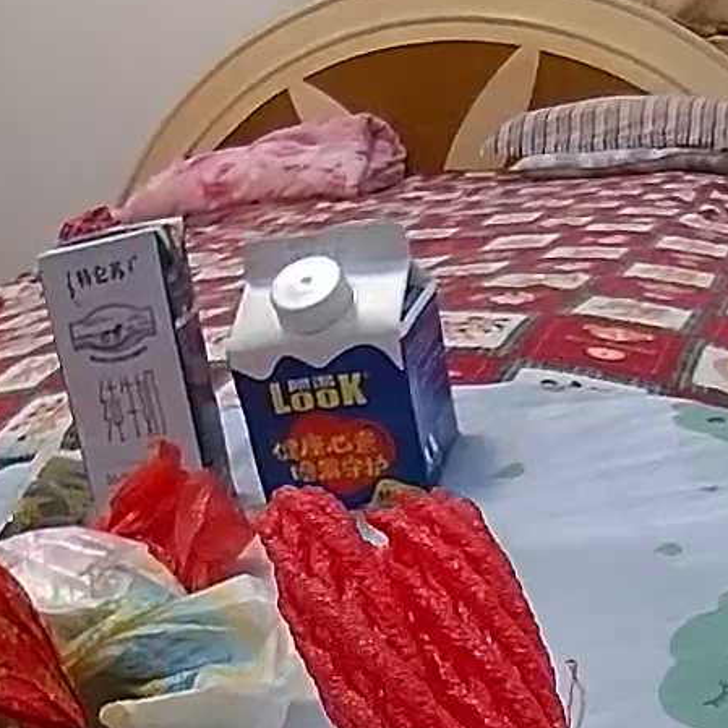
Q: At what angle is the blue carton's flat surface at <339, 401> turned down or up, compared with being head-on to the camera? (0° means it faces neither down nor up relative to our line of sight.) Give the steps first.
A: Normal (right, down, forward): x=-0.22, y=0.34, z=-0.91
Result: 23 degrees down
